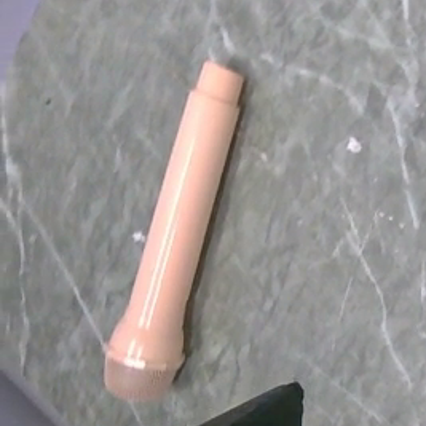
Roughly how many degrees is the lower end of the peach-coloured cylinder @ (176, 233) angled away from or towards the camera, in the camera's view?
9° away
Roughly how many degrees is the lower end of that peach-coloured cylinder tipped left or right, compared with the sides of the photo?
15° left
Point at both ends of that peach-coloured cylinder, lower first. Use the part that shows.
(131, 399) and (222, 66)
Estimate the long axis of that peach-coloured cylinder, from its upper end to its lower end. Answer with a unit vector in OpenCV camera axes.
(-0.28, 0.95, 0.10)
